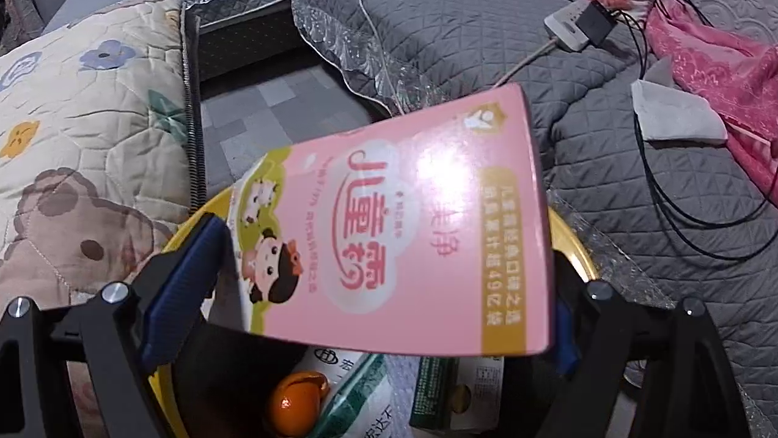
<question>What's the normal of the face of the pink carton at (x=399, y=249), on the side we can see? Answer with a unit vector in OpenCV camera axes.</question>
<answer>(-0.41, -0.28, -0.87)</answer>
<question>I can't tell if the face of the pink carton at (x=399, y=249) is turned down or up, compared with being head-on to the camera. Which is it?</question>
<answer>up</answer>
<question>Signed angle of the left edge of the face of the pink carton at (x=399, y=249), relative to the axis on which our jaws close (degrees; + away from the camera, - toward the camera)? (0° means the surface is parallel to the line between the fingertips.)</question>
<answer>29</answer>
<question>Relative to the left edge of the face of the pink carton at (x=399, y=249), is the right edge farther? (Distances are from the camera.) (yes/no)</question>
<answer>no</answer>
